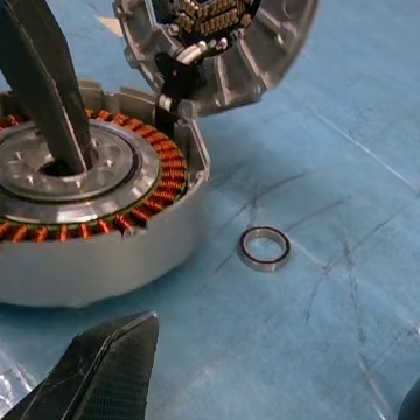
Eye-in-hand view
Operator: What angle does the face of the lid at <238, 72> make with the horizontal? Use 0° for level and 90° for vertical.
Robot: 74°
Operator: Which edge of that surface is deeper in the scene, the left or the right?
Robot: Left
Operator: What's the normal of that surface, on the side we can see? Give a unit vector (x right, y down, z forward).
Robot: (-0.71, 0.21, -0.67)
